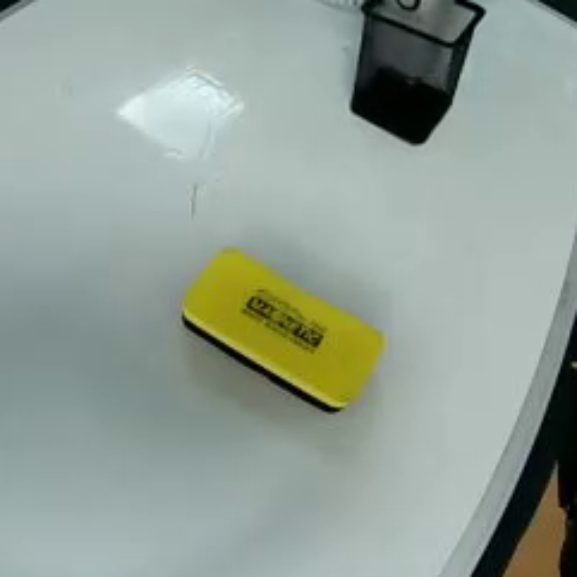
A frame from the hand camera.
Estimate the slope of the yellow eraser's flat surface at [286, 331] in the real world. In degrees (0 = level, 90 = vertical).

3 deg.

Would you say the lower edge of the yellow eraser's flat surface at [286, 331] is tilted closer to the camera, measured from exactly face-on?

Yes.

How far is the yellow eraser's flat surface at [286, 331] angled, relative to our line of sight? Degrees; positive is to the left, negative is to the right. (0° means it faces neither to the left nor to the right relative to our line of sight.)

-5

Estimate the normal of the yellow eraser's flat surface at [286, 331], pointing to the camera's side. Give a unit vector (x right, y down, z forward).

[0.09, -0.39, -0.91]

